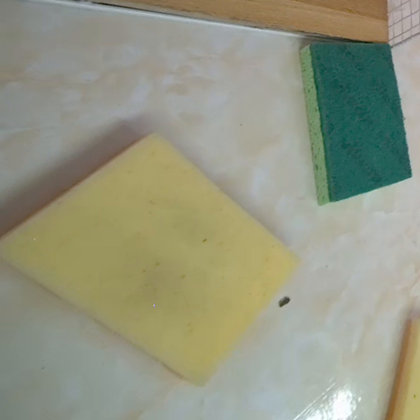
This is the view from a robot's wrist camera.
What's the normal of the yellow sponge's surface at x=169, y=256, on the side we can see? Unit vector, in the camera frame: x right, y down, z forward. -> (0.32, -0.06, -0.94)
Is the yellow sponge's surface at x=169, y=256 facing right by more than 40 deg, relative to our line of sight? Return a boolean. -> false
